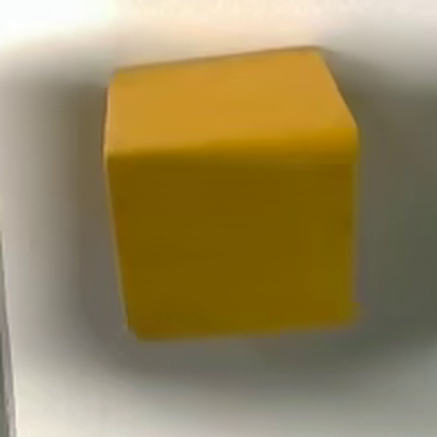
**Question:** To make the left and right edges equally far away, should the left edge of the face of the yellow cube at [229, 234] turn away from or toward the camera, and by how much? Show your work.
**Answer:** Normal (right, down, forward): x=0.10, y=0.49, z=-0.87
Result: turn it 7 degrees away from the camera

